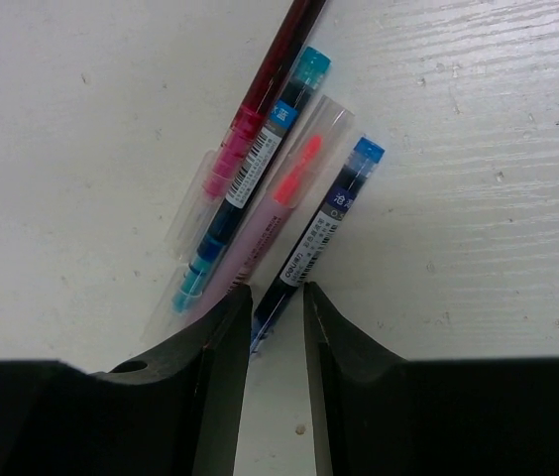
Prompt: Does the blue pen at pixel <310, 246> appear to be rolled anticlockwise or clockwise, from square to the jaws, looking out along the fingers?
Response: Clockwise.

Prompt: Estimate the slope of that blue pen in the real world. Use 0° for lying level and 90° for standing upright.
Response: 0 degrees.

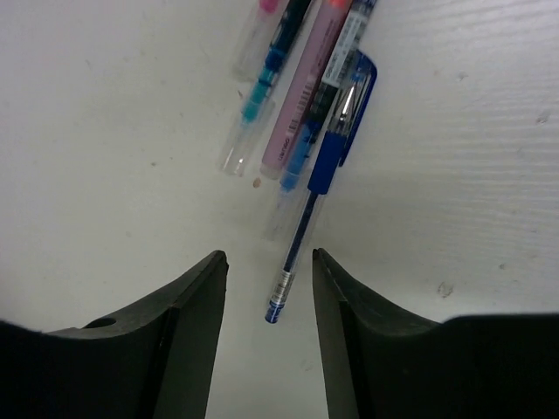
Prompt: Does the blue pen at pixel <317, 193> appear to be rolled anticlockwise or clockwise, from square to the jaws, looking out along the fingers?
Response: Clockwise.

